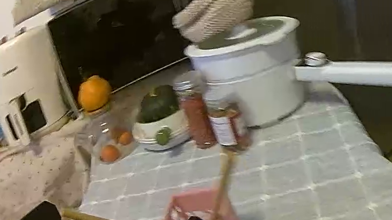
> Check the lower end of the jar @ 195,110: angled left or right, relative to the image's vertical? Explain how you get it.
Ends: lower 207,147; upper 184,73
Result: right
